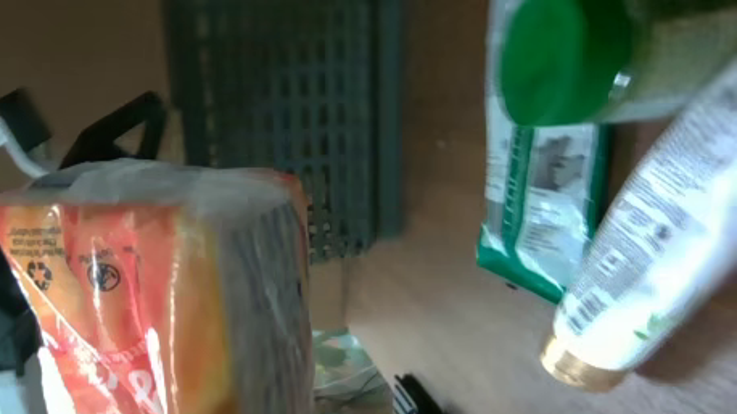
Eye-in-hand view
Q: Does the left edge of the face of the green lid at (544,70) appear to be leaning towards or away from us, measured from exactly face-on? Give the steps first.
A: Normal (right, down, forward): [-0.95, 0.09, -0.28]
Result: away
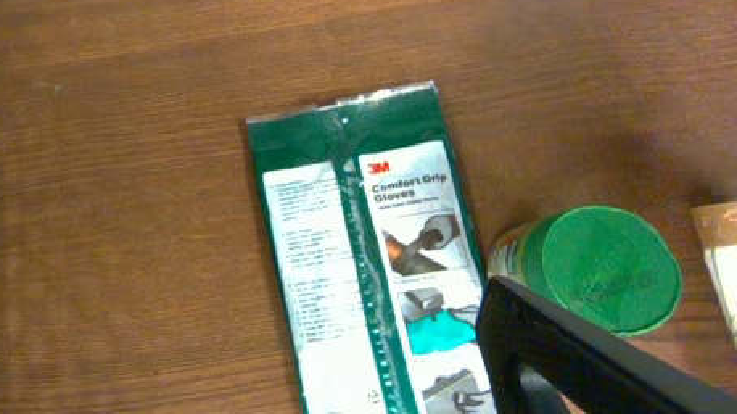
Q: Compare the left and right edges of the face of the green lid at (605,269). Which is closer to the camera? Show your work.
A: Normal (right, down, forward): [0.13, -0.18, -0.97]
Result: left
